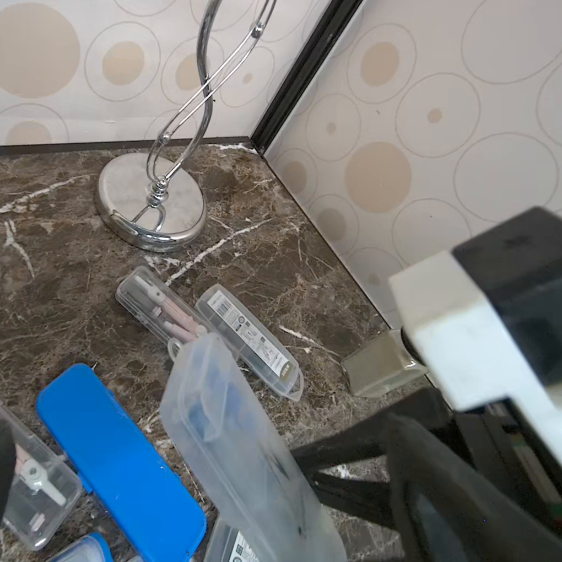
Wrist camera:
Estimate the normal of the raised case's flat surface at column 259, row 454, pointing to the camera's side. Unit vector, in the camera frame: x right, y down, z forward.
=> (0.87, -0.42, -0.25)
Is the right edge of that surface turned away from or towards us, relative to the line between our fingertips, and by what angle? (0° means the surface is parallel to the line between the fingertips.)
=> 53° away from us
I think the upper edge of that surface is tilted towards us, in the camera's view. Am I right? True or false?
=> false
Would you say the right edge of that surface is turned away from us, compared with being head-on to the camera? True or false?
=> true
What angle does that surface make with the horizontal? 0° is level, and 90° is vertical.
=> 31°
